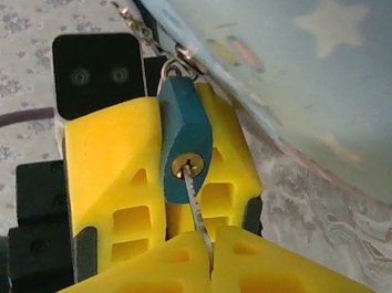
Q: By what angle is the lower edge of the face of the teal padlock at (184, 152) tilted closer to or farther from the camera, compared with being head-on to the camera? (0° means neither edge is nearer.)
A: Farther by 35 degrees.
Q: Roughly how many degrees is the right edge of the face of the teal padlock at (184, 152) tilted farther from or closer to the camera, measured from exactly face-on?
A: Farther by 8 degrees.
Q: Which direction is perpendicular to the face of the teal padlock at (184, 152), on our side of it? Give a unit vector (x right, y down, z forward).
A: [0.14, 0.56, -0.82]
